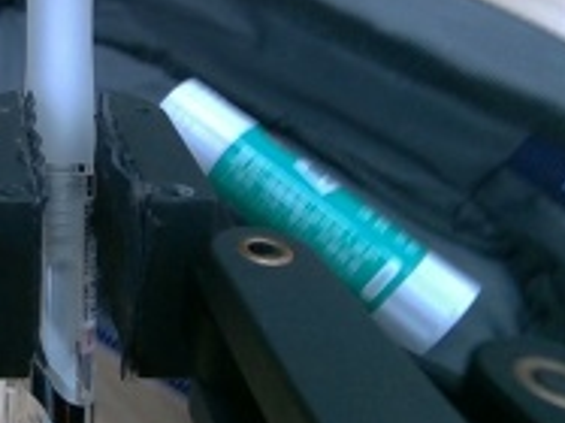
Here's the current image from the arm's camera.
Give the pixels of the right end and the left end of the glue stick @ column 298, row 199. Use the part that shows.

column 457, row 322 and column 166, row 98

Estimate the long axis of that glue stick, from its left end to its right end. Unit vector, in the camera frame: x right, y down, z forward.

x=0.76, y=0.64, z=-0.14

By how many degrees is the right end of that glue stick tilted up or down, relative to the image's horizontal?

38° down.

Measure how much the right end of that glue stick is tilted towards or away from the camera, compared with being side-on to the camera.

8° towards the camera.

